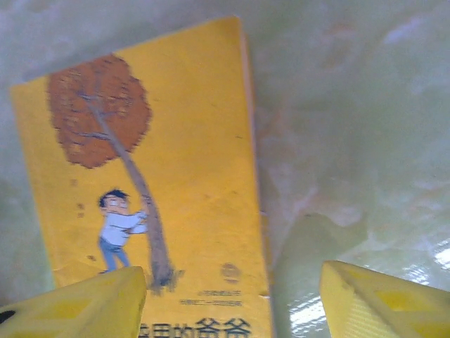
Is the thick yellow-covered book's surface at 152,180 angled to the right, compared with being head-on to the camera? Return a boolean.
False

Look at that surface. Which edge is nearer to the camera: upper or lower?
Upper

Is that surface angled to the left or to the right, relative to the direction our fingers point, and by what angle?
Left by 19°

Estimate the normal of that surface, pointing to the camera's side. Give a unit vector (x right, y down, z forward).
[-0.33, 0.16, -0.93]

